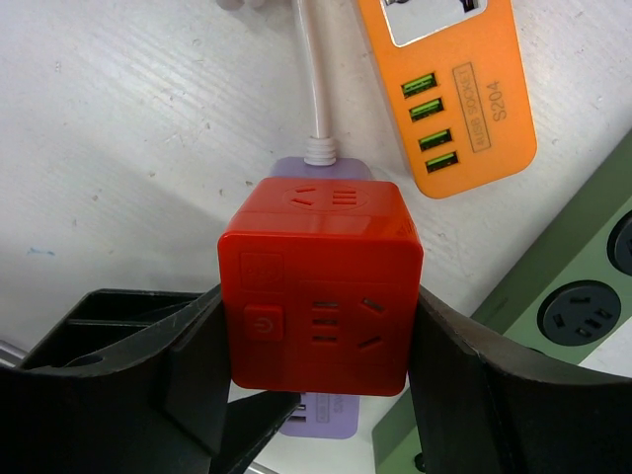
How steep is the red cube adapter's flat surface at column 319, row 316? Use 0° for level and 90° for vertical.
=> 1 degree
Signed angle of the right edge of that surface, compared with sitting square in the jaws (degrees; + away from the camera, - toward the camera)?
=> -3
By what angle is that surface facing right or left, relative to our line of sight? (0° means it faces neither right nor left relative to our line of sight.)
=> 4 degrees left
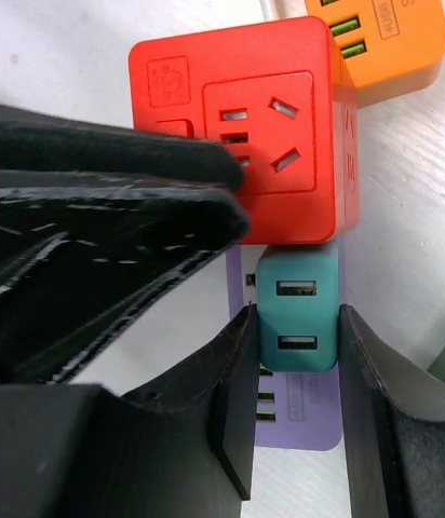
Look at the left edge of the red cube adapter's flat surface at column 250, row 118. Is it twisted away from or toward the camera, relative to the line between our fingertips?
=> Away
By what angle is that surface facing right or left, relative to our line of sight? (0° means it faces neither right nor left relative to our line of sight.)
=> 18 degrees left
